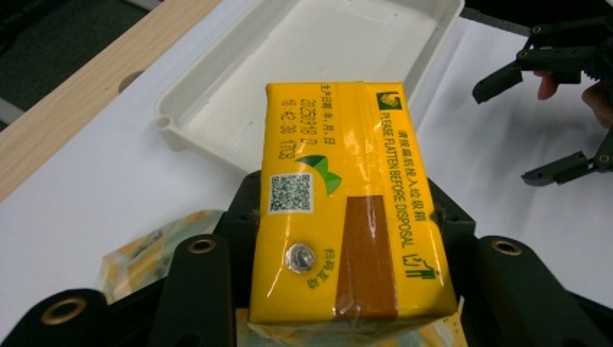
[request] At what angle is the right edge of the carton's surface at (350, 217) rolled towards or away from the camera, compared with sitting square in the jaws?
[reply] Away from the camera by 2°.
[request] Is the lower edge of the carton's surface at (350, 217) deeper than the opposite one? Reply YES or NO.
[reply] NO
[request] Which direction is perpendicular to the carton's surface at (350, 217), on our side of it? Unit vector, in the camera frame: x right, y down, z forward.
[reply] x=0.03, y=-0.46, z=-0.89
